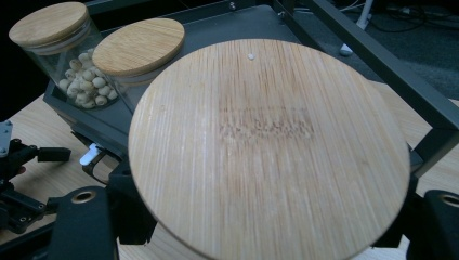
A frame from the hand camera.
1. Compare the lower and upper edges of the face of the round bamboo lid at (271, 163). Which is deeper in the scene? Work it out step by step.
Normal (right, down, forward): x=0.00, y=-0.58, z=-0.82
Result: Upper.
